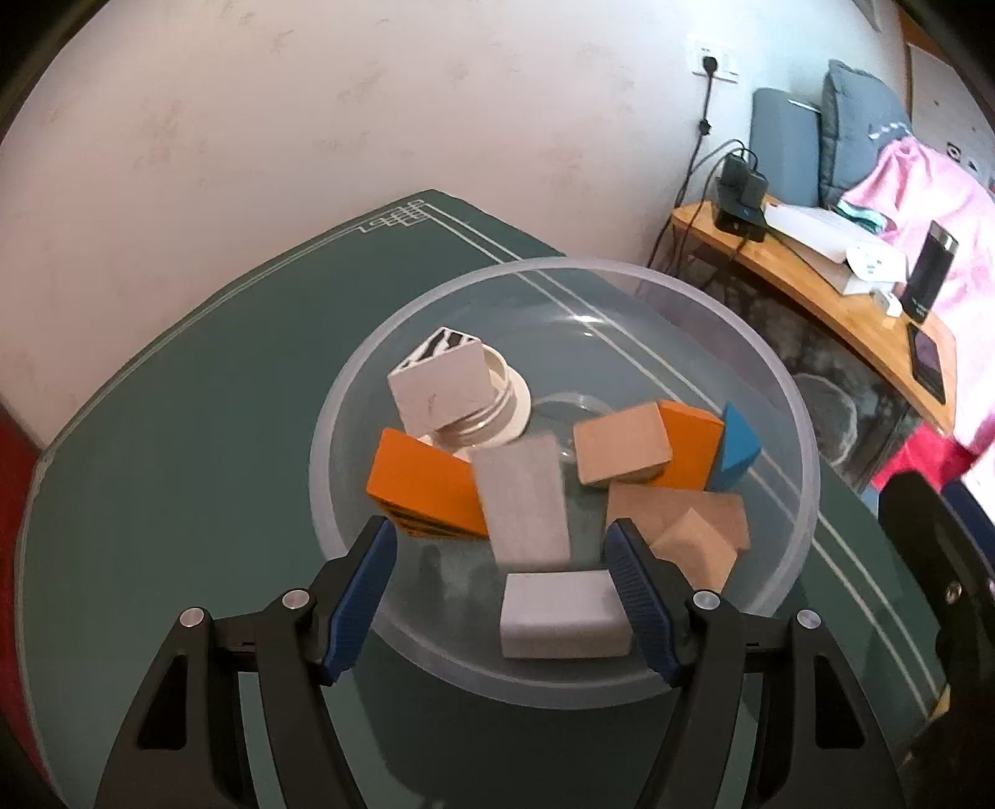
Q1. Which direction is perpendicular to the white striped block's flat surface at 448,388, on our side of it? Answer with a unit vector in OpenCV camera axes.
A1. [0.51, 0.25, -0.82]

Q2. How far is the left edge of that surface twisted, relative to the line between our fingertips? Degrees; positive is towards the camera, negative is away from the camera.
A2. 30

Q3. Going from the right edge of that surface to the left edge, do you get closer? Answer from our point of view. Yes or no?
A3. Yes.

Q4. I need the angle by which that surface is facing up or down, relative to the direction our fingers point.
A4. Down by 4°.

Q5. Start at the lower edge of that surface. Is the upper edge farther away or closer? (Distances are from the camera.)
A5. Closer.

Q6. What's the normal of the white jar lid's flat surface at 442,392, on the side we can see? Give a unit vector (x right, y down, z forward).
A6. [0.51, 0.25, -0.82]

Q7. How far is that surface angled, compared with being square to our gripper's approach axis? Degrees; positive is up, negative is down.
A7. -4

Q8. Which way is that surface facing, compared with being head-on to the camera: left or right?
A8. Right.

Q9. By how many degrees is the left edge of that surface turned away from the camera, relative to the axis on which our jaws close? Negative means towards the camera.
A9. -30

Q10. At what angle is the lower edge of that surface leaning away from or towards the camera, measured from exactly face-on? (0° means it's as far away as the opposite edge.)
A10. Away from the camera by 14°.

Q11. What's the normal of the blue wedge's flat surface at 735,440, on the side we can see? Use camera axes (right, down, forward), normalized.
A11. [-0.05, -0.58, -0.81]

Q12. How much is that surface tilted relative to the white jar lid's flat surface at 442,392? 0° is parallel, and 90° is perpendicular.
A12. 60°.

